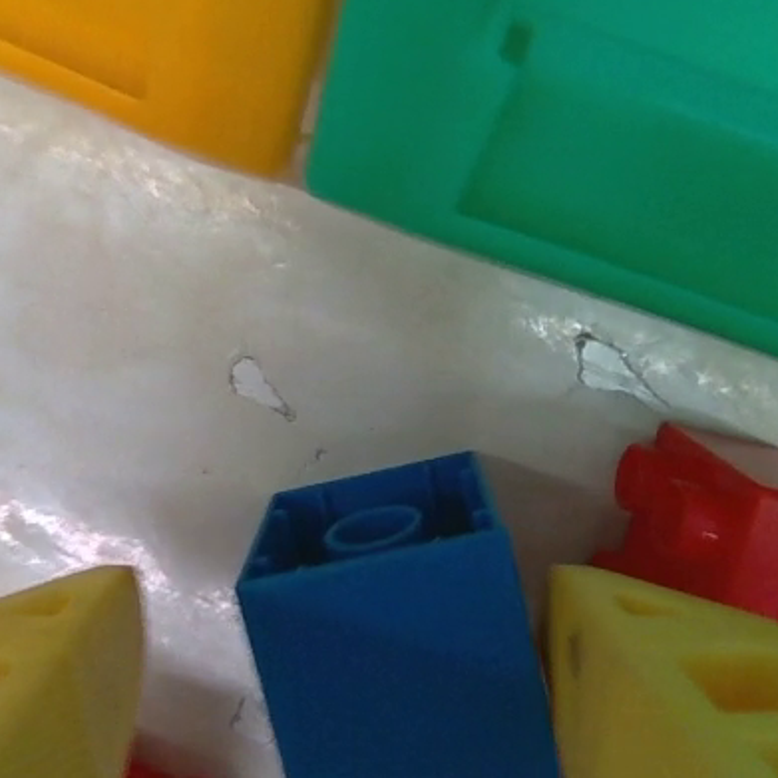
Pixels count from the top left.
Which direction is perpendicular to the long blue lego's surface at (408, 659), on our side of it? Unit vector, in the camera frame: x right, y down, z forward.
(0.03, 0.16, -0.99)
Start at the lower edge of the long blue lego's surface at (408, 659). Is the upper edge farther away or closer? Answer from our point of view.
Closer.
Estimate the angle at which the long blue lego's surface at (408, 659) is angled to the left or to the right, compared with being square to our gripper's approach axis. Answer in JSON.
{"direction": "left", "degrees": 2}
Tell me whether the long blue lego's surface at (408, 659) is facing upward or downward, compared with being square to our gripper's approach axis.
Up.
